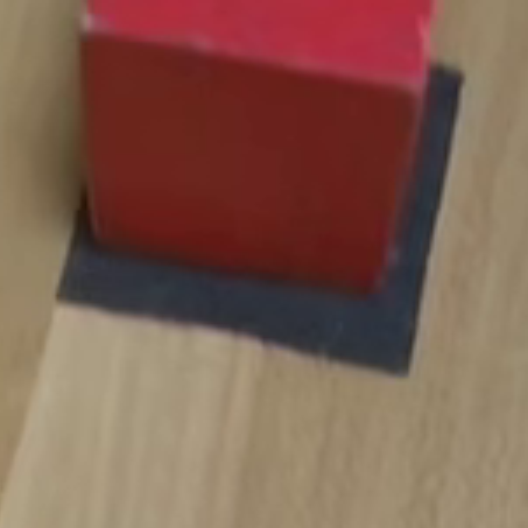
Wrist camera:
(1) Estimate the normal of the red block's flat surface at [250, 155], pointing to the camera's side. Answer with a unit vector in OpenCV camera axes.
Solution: [-0.13, 0.79, -0.60]
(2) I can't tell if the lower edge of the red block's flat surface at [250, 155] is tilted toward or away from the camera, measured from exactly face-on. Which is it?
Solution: away from the camera
